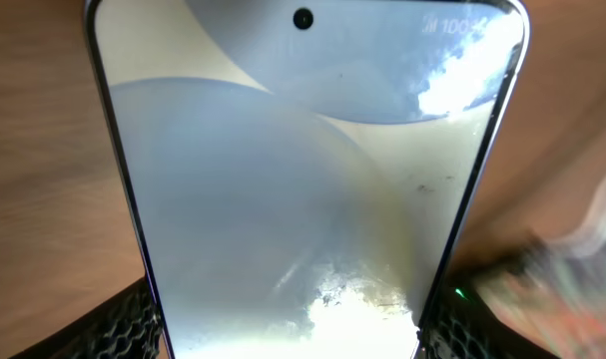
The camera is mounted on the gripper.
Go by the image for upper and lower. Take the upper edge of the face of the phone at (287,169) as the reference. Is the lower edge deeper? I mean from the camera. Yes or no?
yes
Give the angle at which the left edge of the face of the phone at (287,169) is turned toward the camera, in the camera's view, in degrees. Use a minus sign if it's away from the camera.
-4
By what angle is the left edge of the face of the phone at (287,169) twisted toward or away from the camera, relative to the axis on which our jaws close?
2 deg away
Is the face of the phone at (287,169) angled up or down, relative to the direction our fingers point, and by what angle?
3 deg down
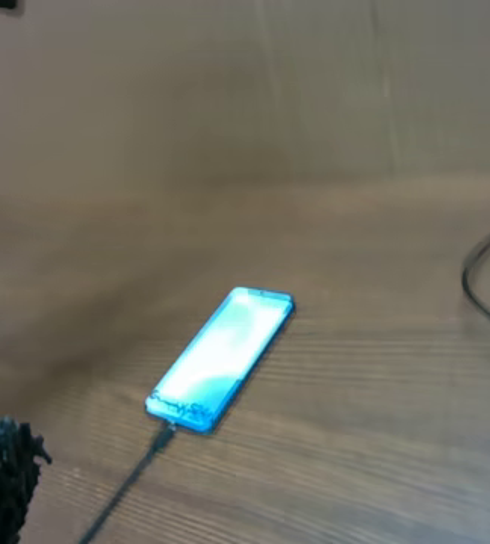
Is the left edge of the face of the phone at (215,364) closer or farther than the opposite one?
farther
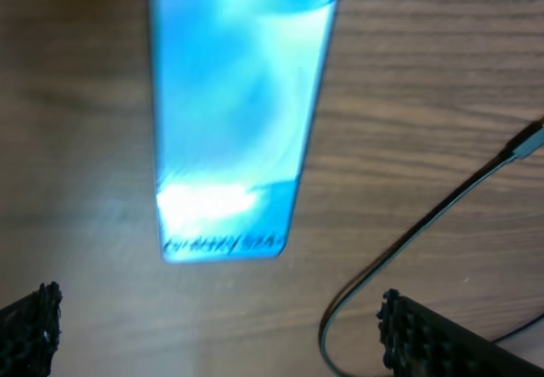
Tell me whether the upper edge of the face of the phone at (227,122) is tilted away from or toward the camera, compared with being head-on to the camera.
toward
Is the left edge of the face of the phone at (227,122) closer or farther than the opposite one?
closer
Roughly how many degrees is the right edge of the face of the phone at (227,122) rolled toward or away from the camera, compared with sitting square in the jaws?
9 deg away
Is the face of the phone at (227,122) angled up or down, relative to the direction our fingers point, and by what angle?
8 deg down
